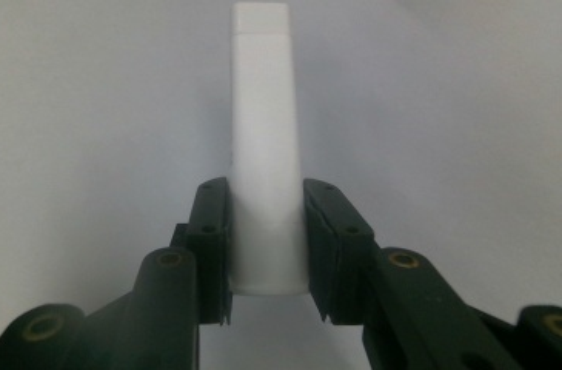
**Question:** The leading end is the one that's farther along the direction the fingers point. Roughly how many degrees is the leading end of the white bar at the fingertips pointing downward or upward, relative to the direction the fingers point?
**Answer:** Upward by 61 degrees.

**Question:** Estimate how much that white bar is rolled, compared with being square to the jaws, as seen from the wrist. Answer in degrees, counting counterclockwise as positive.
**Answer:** 2

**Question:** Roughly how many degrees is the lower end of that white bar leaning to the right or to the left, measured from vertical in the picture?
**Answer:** To the right by 2 degrees.

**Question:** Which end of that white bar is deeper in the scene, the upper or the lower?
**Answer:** The upper end.

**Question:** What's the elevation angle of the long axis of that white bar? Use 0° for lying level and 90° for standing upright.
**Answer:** 6 degrees.

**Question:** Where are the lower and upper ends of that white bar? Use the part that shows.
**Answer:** x=271, y=293 and x=258, y=2

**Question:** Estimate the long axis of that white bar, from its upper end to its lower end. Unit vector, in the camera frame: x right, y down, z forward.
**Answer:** x=0.05, y=0.98, z=-0.19

